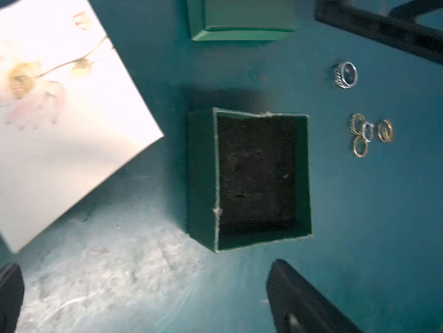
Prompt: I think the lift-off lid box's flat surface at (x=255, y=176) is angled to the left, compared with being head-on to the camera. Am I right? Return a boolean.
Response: false

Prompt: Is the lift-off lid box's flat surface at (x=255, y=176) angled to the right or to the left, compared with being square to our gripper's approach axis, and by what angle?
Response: 18° right

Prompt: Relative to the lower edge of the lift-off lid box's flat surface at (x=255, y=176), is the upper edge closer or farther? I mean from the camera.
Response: closer

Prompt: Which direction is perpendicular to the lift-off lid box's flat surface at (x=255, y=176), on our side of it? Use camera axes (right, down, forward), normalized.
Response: (0.52, 0.12, -0.84)

